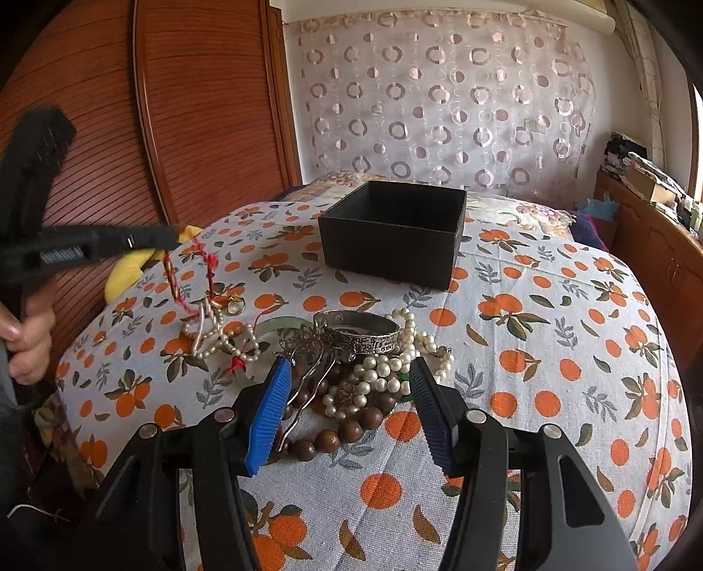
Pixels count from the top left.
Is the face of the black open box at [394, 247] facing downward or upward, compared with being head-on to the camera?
Downward
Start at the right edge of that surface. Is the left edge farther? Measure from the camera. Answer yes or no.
Yes
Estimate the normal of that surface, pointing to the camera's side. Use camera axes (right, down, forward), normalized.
[-0.44, 0.58, -0.68]
